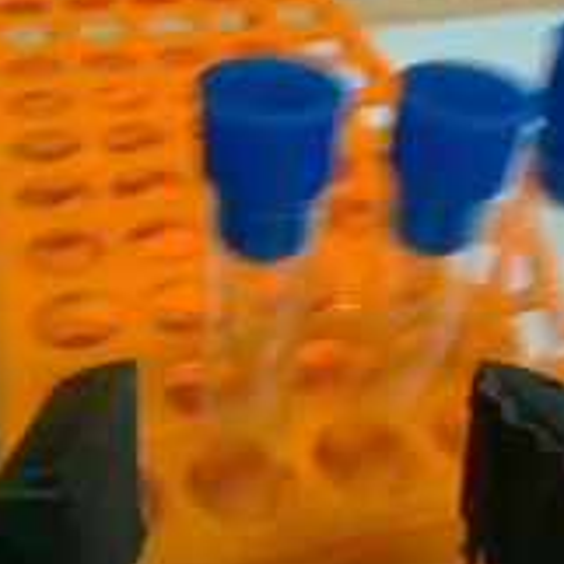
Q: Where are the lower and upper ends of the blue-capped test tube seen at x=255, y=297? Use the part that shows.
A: x=235, y=520 and x=277, y=57
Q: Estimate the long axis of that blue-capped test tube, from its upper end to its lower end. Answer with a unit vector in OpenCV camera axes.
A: [-0.09, 0.76, 0.64]
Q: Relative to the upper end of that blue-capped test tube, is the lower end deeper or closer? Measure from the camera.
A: Deeper.
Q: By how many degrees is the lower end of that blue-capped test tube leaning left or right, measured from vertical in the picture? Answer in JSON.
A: {"direction": "left", "degrees": 5}
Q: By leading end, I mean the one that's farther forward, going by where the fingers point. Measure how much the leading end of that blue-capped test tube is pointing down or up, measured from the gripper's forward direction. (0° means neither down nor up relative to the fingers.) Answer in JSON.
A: {"direction": "down", "degrees": 58}
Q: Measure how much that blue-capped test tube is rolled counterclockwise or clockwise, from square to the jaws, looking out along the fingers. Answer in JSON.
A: {"direction": "clockwise", "degrees": 3}
